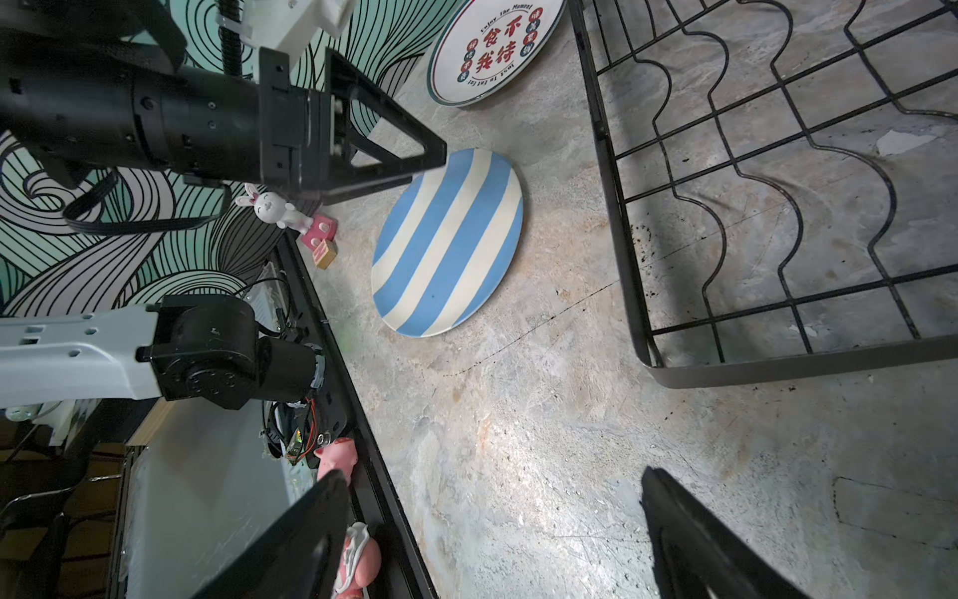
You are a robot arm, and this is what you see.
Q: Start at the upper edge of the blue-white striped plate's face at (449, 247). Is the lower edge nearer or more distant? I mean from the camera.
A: nearer
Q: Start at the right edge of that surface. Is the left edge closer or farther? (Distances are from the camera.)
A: farther
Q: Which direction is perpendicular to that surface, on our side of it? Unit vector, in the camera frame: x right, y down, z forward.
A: (-0.57, -0.32, -0.75)
